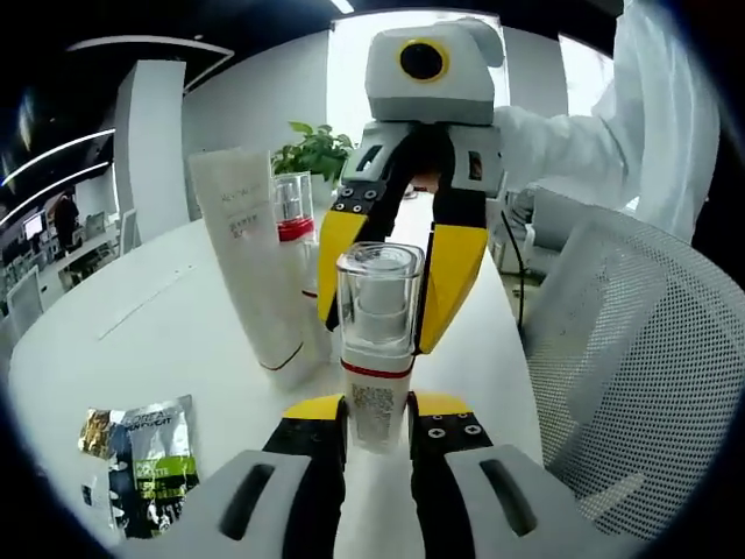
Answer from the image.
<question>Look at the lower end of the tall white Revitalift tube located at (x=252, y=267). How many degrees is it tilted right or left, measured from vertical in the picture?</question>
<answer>Right by 15°.</answer>
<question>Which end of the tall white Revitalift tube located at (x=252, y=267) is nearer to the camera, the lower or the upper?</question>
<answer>The upper end.</answer>
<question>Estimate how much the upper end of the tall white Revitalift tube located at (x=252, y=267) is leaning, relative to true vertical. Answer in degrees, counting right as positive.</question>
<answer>-3</answer>
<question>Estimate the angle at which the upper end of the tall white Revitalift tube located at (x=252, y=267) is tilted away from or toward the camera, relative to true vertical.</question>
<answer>Away from the camera by 3°.</answer>
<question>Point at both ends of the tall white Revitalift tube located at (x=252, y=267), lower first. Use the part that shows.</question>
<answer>(x=295, y=385) and (x=231, y=144)</answer>
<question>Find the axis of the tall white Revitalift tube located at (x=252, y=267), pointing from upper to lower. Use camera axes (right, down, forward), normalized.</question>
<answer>(0.07, 0.89, 0.45)</answer>
